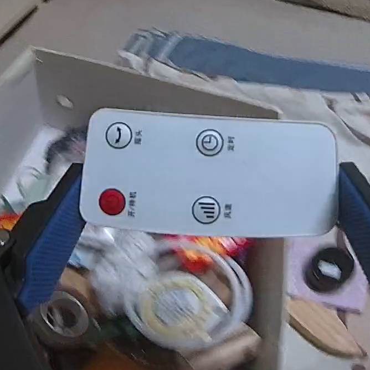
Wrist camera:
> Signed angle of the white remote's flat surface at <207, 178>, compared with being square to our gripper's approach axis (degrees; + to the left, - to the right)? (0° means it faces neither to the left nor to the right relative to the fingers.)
-2
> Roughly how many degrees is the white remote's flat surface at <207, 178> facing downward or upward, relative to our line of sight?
Up by 5 deg.
